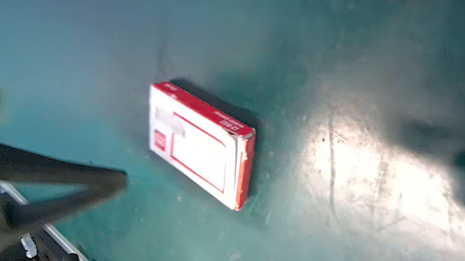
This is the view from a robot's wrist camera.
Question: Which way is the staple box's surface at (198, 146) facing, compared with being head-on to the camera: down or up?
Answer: down

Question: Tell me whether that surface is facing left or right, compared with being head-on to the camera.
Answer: left

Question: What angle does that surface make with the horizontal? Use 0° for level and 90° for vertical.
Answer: 2°

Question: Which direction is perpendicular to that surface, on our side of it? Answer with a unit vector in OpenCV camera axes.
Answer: [-0.72, 0.25, -0.65]

